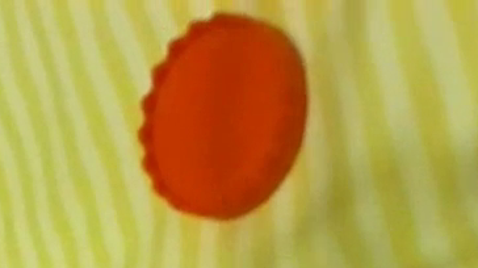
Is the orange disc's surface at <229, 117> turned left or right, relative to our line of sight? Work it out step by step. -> Normal (right, down, forward): x=-0.59, y=-0.14, z=-0.80
Result: left
